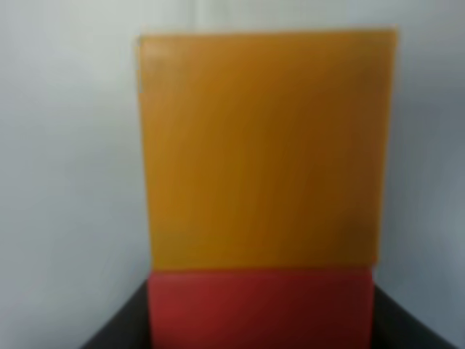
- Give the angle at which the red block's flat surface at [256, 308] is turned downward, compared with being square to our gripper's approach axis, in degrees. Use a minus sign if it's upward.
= -12
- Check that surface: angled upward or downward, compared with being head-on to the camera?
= Down
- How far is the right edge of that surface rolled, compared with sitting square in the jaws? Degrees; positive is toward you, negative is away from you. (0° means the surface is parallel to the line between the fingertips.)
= 3
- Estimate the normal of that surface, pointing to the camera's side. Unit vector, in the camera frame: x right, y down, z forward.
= x=-0.02, y=0.18, z=-0.98
